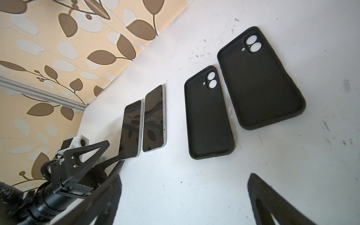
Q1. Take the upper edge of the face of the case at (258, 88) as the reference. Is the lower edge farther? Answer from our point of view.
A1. no

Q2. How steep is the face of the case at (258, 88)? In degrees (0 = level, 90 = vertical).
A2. 2°

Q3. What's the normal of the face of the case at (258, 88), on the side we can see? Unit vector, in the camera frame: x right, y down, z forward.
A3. (-0.65, -0.32, -0.69)

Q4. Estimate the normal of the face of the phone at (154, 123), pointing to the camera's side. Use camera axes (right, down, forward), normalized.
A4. (-0.64, -0.29, -0.72)

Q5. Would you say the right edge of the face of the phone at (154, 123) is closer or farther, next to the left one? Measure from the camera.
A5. closer

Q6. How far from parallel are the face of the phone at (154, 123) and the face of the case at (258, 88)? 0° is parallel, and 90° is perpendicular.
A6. 3°

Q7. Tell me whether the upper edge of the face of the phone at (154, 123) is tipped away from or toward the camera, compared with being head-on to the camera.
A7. away

